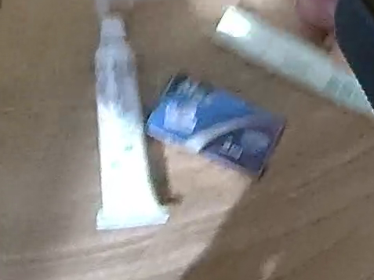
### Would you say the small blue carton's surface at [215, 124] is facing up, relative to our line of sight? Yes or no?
Yes.

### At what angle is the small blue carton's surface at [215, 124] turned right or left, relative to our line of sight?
10 degrees right.

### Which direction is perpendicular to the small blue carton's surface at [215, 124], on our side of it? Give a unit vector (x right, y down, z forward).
x=0.11, y=-0.19, z=-0.97

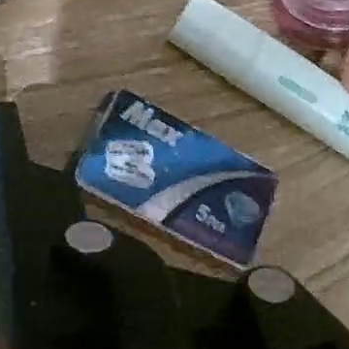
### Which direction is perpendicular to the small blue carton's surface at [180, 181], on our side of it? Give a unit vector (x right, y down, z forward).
x=0.40, y=-0.30, z=-0.86

